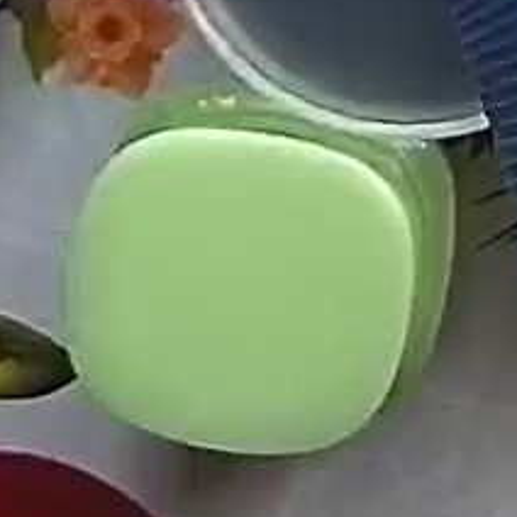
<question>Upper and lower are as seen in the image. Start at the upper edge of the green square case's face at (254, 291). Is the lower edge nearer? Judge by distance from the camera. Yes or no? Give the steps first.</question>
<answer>Normal (right, down, forward): [-0.18, 0.20, -0.96]
Result: no</answer>
